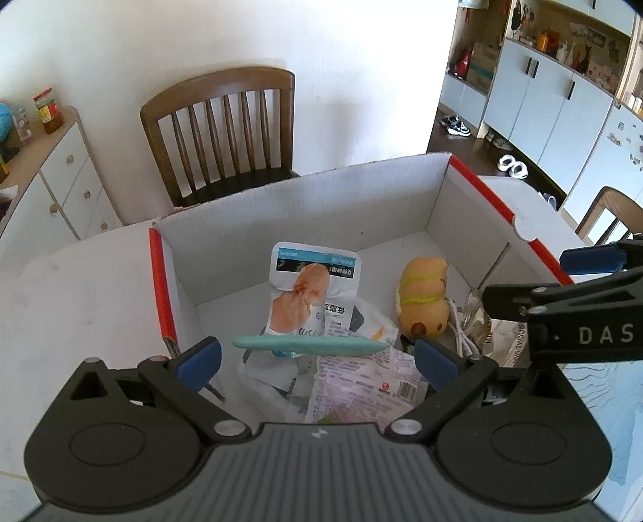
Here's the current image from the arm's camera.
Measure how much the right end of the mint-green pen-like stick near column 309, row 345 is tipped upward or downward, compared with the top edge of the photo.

3° downward.

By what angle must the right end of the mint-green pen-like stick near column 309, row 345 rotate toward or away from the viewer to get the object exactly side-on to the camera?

Turn it 5° away from the viewer.

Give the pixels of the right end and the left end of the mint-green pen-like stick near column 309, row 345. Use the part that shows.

column 386, row 346 and column 232, row 340

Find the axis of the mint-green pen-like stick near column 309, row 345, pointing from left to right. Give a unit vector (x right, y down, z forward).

(1.00, 0.03, -0.05)

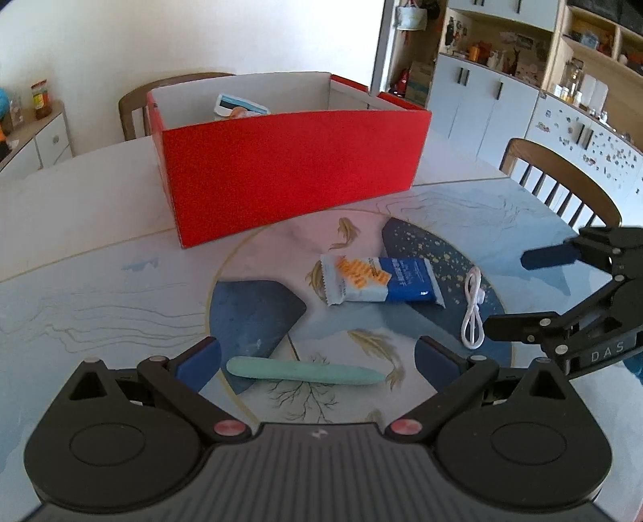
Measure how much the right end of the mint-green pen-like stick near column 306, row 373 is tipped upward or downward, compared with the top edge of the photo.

5° downward.

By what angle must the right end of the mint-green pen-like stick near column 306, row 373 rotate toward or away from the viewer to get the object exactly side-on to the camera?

Turn it 2° toward the viewer.

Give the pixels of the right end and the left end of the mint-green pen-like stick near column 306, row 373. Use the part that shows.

column 386, row 377 and column 226, row 363

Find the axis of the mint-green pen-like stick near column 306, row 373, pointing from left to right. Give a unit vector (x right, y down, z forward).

(0.99, 0.10, 0.05)

